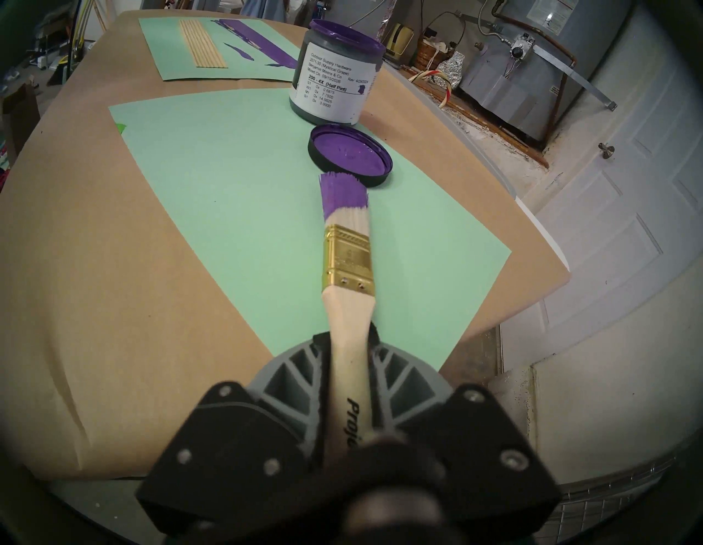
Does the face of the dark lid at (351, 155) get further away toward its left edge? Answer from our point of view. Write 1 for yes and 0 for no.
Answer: 0
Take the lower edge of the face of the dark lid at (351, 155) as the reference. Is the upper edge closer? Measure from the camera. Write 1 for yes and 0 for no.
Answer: 0
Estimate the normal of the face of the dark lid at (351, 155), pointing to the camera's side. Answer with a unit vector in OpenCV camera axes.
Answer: x=0.35, y=-0.56, z=-0.75
